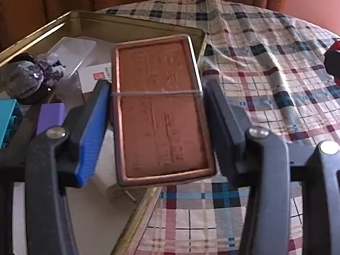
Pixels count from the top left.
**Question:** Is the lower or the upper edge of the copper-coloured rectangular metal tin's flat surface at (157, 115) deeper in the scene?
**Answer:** upper

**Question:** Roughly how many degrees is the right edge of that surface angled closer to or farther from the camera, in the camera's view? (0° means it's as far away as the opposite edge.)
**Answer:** closer by 5°

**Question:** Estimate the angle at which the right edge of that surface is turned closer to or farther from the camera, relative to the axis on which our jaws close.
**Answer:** closer by 6°

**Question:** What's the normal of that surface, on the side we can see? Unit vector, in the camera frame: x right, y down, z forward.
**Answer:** [-0.04, -0.30, -0.95]

